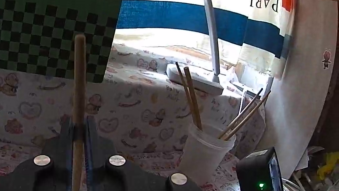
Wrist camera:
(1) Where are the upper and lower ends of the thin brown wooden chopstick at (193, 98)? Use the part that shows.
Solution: (185, 66) and (200, 131)
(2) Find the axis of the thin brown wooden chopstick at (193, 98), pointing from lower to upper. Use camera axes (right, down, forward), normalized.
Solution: (-0.28, -0.84, -0.46)
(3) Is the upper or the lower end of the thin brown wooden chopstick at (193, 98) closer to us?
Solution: The upper end.
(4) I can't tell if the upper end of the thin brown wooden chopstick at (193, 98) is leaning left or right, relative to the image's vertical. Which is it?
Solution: Left.
